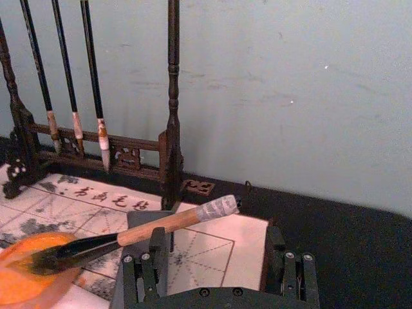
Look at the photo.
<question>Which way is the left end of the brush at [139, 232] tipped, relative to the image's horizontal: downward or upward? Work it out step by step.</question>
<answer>Ends: left [9, 276]; right [239, 199]
Result: Down</answer>
